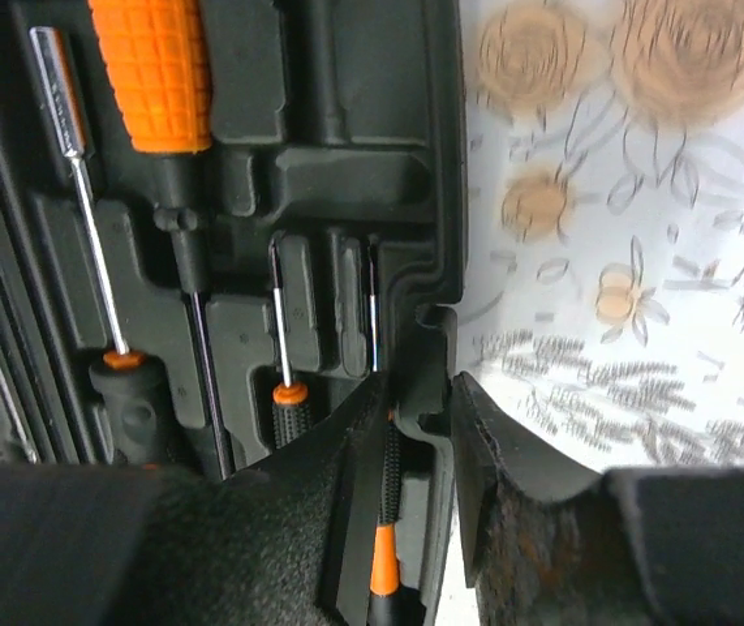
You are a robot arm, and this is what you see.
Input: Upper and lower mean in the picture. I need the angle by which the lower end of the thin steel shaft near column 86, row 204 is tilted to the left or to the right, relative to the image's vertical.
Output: 13° right.
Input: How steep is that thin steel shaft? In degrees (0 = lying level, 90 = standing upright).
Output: 4°.
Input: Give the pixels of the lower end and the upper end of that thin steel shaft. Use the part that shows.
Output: column 121, row 354 and column 43, row 27
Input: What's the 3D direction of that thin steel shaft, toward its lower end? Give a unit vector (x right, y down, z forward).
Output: [0.06, 0.95, 0.30]
